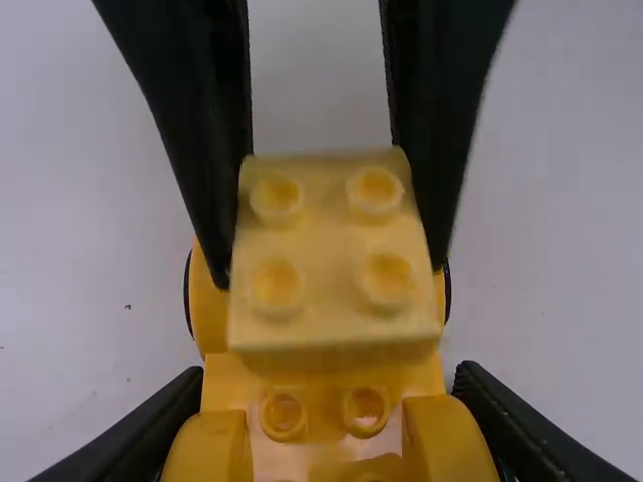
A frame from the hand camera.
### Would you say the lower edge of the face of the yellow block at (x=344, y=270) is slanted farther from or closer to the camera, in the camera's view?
Closer.

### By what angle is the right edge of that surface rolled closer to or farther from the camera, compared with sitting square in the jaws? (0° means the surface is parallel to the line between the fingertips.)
1° closer.

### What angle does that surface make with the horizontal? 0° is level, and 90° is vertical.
10°.

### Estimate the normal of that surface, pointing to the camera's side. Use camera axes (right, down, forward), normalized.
(-0.04, -0.36, -0.93)

